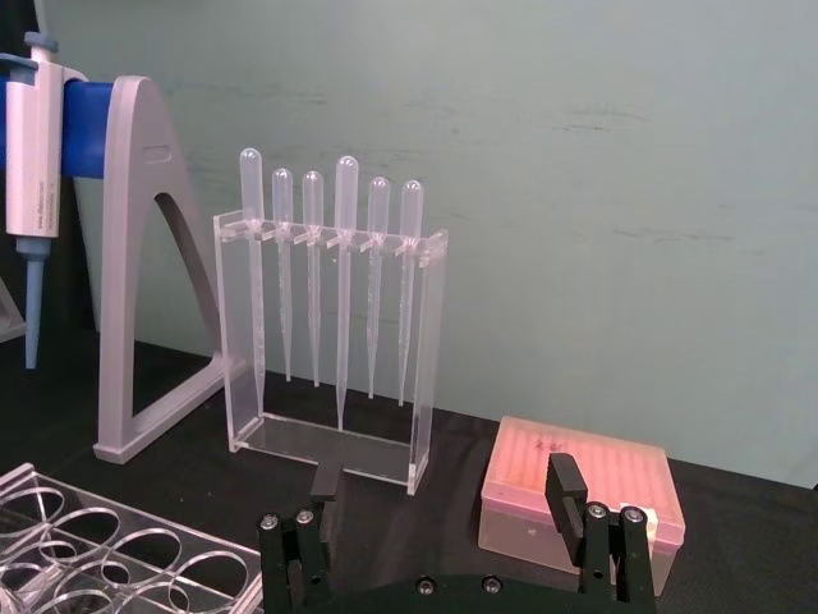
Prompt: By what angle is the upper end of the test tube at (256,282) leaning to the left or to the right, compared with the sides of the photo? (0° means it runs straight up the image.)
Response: 2° left

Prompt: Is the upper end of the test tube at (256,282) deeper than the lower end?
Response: no

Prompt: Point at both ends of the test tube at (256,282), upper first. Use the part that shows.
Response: (251,149) and (262,412)

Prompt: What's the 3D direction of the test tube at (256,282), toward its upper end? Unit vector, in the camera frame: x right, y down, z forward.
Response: x=0.08, y=-0.92, z=-0.40

